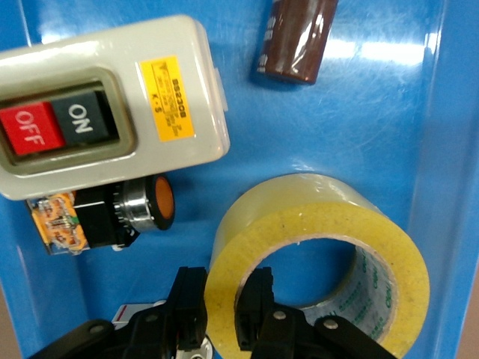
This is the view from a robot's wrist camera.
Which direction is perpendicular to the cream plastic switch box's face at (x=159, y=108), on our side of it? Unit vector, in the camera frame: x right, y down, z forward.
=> [0.03, 0.31, -0.95]
